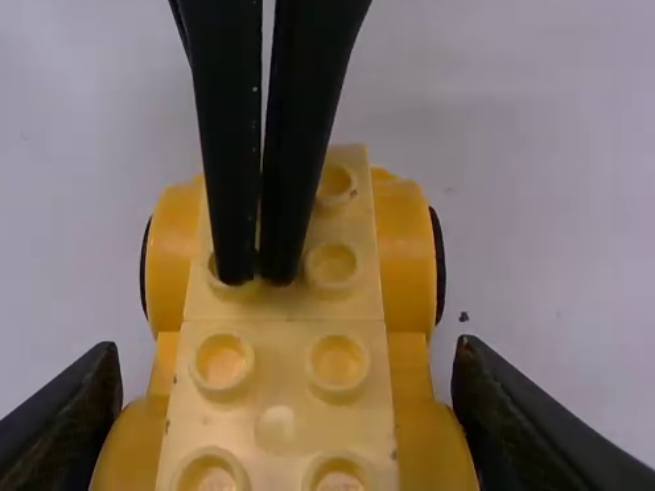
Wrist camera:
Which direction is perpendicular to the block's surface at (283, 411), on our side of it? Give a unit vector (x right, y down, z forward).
[0.00, -0.47, -0.88]
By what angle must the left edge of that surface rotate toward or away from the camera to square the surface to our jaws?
Turn it toward the camera by 3 degrees.
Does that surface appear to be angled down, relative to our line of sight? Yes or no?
No.
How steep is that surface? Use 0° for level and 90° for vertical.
5 degrees.
